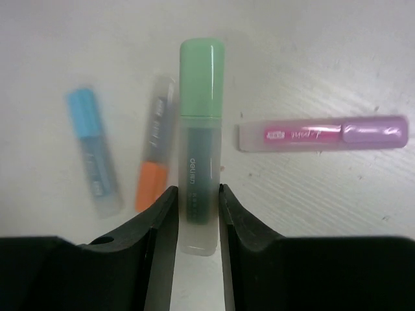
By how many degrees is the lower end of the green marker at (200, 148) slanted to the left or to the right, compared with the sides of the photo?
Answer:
0 deg
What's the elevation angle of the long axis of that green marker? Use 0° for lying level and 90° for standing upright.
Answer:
5 deg
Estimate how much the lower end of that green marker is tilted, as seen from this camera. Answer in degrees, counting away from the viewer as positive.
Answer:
4
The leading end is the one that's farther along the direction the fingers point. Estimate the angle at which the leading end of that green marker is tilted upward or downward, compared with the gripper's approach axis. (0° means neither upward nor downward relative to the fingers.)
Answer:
45 deg up
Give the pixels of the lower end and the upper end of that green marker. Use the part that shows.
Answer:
(200, 255) and (199, 38)
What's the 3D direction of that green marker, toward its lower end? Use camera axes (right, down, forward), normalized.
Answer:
(0.00, 1.00, 0.08)
